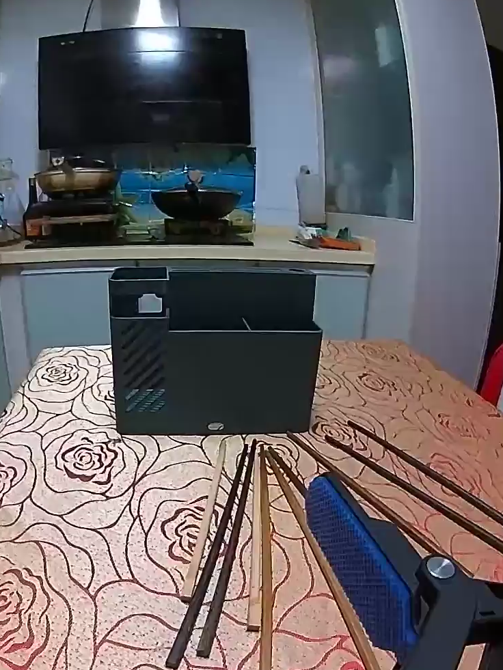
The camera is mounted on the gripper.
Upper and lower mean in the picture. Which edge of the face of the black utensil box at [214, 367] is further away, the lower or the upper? lower
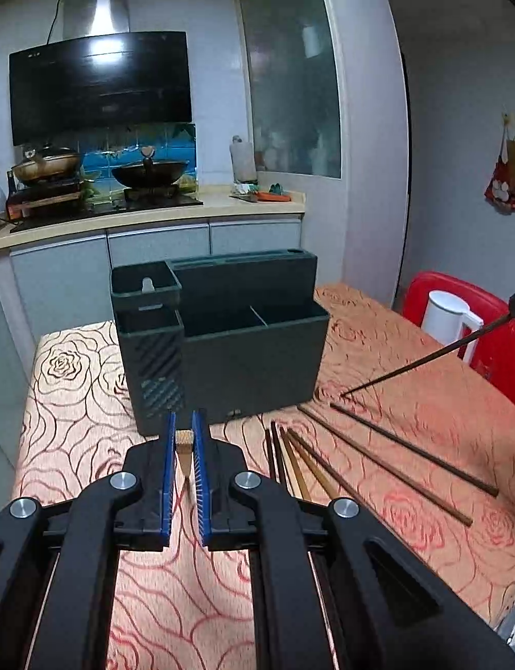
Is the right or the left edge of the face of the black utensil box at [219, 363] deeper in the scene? right
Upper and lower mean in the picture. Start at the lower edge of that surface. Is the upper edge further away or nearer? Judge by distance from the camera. nearer
